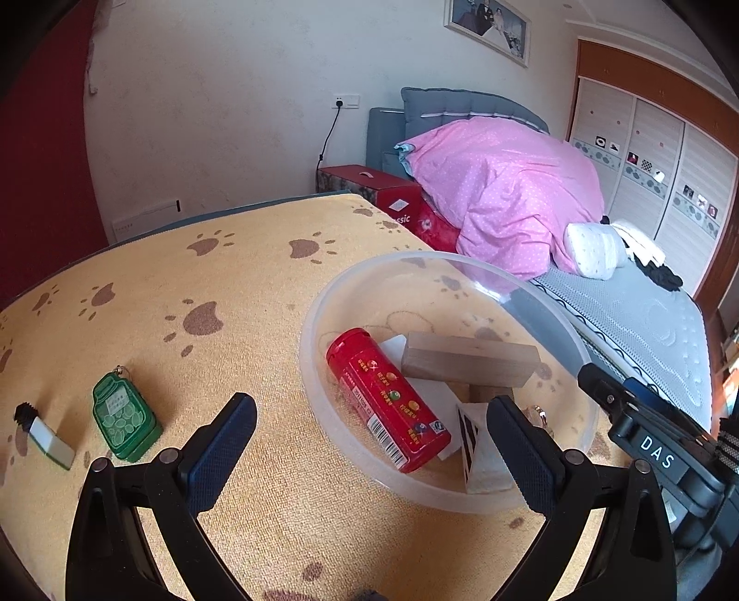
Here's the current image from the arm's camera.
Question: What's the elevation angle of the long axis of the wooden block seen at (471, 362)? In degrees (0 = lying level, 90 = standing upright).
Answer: 1 deg

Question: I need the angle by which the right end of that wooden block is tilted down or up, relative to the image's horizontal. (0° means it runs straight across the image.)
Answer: 8 deg down

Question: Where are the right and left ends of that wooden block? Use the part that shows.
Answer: (539, 370) and (403, 351)

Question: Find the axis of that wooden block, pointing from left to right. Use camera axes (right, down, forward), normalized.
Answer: (0.99, 0.16, -0.03)

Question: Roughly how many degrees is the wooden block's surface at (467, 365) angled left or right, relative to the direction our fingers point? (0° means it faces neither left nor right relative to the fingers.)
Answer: 7 deg left

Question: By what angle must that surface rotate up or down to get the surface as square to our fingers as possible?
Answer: turn it 23 deg up

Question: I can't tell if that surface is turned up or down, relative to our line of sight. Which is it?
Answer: down

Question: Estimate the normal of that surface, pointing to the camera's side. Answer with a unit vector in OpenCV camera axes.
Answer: (-0.11, 0.57, -0.81)

